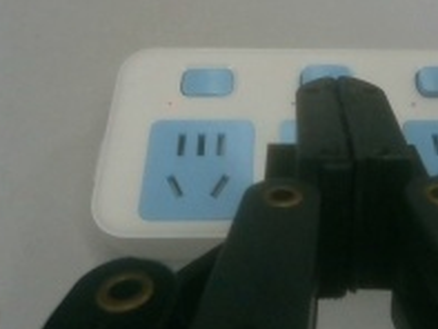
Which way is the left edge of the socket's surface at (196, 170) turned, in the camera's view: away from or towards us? Away
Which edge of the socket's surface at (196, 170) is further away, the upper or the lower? Upper
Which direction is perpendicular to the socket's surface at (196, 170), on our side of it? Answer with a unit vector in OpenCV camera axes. [-0.09, -0.40, -0.91]
